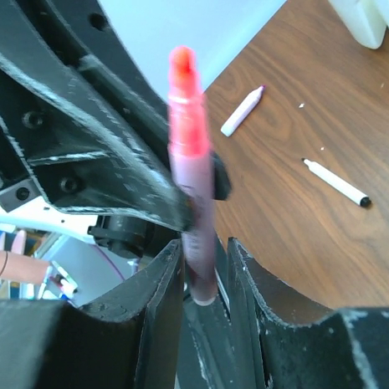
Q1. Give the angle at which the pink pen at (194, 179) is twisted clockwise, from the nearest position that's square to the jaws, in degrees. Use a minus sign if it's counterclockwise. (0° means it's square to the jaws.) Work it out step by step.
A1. Ends: upper (181, 47); lower (207, 305)
Axis, lower to upper (right, down, forward): [-0.08, -0.76, -0.65]
Fingers: [0.03, -0.75, 0.67]
Result: -3

